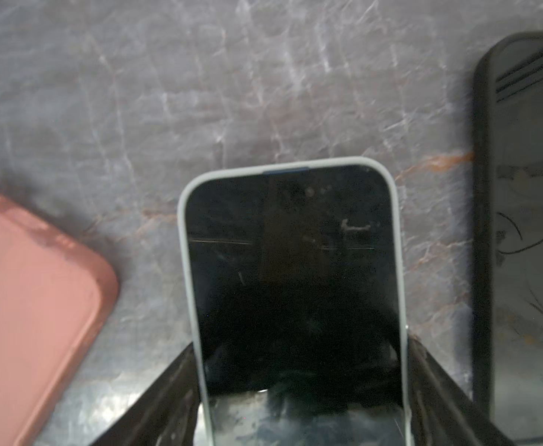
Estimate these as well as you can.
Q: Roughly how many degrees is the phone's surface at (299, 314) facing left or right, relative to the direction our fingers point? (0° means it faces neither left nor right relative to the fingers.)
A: 1 deg right
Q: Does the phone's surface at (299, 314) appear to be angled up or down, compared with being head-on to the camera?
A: Down
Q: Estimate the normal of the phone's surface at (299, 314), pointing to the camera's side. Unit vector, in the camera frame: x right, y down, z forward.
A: (-0.09, 0.07, -0.99)
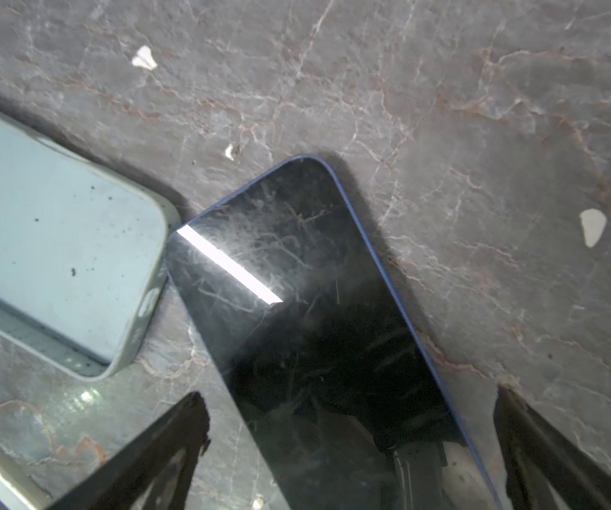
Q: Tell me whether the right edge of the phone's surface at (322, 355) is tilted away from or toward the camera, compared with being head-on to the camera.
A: Toward
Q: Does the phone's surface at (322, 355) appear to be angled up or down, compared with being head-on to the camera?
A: Down
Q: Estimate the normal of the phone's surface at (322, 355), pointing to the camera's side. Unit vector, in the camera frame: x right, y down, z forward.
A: (-0.24, 0.11, -0.96)
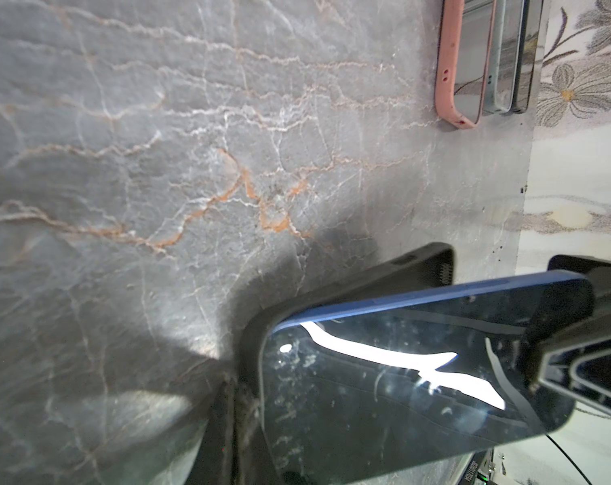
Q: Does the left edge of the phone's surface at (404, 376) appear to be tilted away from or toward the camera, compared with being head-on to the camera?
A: Toward
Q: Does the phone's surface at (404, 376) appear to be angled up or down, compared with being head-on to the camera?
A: Down
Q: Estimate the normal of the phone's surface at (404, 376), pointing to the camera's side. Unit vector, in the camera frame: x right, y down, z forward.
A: (0.46, 0.16, -0.87)
